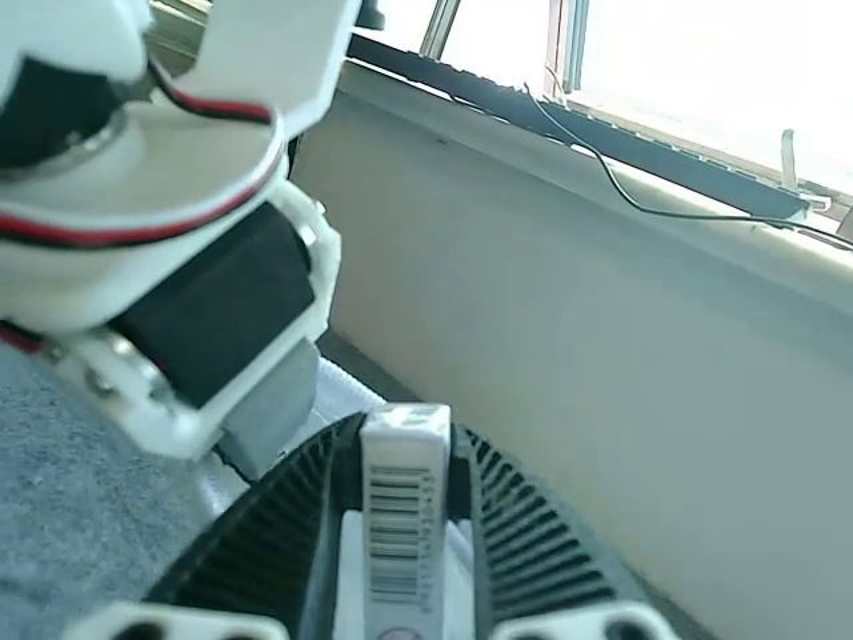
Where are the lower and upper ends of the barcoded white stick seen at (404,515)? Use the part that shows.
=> (399,639) and (409,404)
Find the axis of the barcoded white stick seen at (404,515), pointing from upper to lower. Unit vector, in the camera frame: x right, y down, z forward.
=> x=-0.05, y=0.97, z=0.23
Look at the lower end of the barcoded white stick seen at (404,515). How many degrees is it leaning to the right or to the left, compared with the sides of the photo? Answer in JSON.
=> {"direction": "left", "degrees": 3}
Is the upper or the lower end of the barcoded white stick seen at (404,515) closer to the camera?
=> upper
